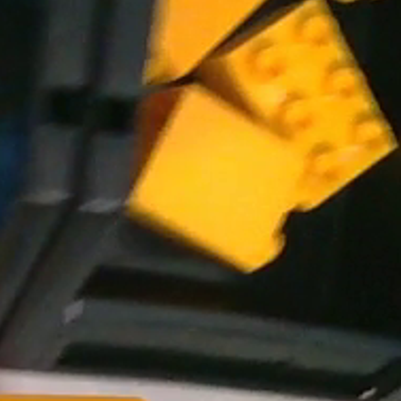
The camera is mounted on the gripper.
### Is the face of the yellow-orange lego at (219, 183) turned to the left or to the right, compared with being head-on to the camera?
To the right.

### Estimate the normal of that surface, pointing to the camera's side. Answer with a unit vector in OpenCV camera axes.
x=0.47, y=0.01, z=-0.88

